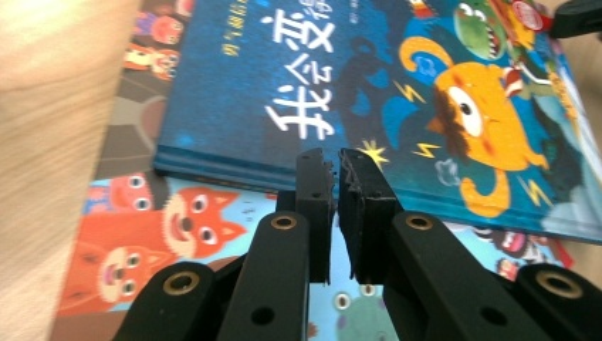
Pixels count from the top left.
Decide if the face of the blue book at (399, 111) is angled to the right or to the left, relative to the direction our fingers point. Right
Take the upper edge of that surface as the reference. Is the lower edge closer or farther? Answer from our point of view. Closer
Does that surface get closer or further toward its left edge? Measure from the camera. Closer
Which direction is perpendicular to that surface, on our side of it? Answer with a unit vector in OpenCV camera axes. [0.30, -0.34, -0.89]
